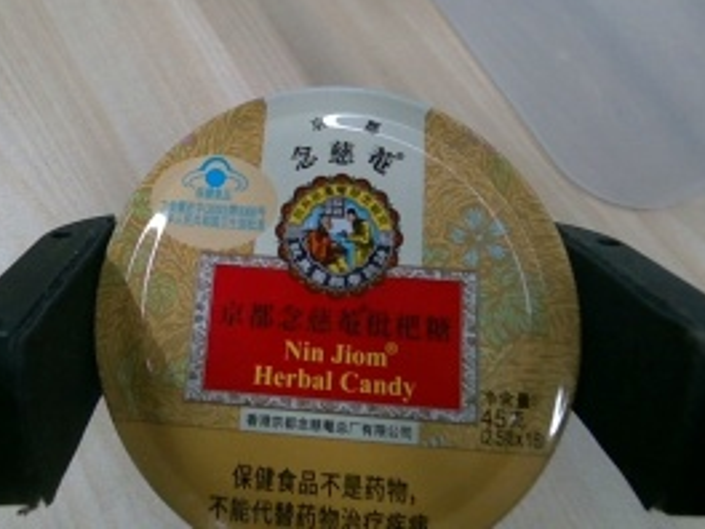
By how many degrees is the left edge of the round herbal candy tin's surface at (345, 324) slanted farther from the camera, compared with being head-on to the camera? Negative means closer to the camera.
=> -4
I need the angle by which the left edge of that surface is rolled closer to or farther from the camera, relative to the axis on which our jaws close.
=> Farther from the camera by 4°.
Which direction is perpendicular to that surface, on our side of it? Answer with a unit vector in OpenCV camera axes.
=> [0.09, -0.09, -0.99]
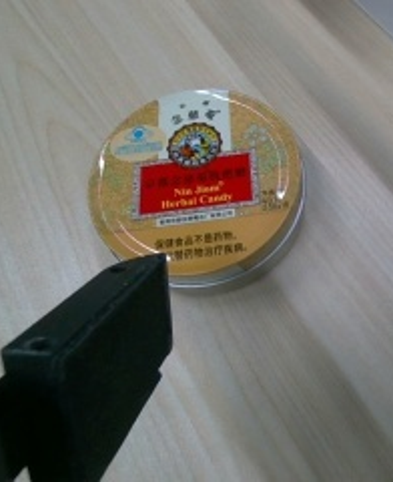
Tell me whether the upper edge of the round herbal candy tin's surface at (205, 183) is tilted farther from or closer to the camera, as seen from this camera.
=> Farther from the camera.
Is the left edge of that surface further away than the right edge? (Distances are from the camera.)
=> Yes.
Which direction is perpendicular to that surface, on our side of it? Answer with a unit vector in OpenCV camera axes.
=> [-0.27, -0.38, -0.89]
